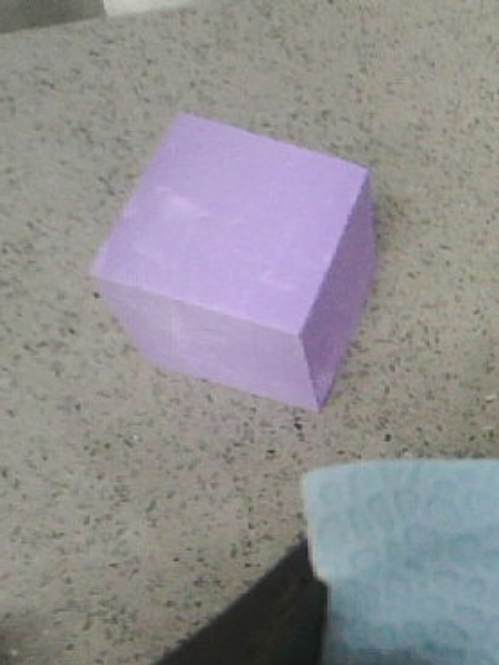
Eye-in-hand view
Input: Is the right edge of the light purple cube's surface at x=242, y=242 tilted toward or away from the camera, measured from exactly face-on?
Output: toward
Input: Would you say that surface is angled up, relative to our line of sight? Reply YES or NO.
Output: YES
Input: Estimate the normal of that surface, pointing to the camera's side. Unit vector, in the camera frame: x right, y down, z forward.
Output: x=-0.14, y=-0.44, z=-0.89
